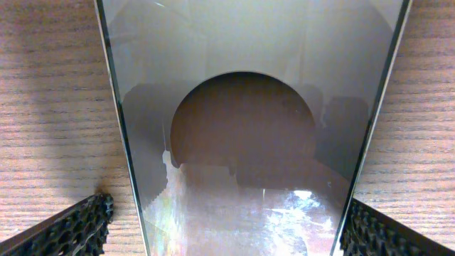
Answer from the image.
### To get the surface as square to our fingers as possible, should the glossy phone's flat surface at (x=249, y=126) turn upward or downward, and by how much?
turn it 2° down

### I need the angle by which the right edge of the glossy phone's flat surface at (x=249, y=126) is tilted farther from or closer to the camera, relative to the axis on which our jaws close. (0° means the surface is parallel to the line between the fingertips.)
1° closer

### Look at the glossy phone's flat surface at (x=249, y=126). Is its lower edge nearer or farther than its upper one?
farther

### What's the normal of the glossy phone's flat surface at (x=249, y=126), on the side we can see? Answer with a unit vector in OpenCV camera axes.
(-0.03, 0.41, -0.91)

